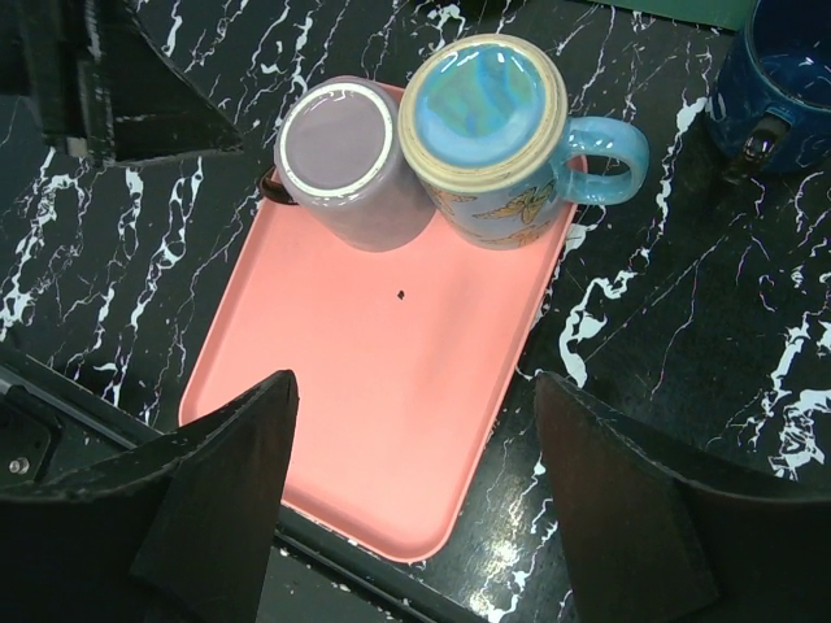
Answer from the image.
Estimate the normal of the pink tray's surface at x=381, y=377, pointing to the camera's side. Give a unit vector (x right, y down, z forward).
(-0.24, -0.14, -0.96)
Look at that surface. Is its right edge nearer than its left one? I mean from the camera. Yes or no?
yes
